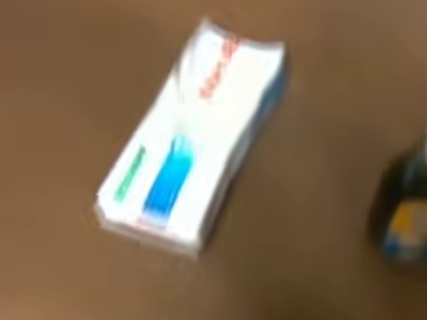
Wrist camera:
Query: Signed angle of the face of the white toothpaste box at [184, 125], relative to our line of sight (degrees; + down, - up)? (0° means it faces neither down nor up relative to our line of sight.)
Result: -36
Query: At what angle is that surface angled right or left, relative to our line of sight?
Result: 9 deg left
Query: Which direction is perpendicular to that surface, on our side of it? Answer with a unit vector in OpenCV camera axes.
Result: (-0.09, -0.54, -0.84)
